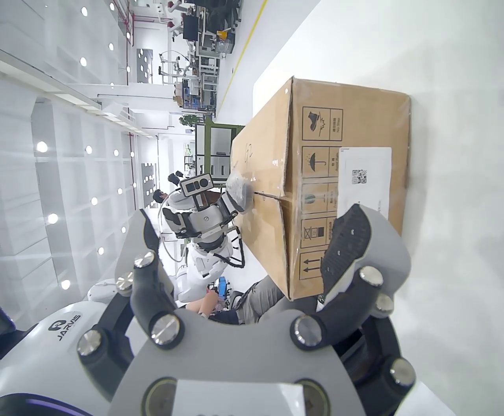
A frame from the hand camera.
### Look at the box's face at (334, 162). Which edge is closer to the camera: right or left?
the left edge

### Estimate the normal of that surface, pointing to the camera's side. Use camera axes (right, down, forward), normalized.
(0.26, 0.18, -0.95)

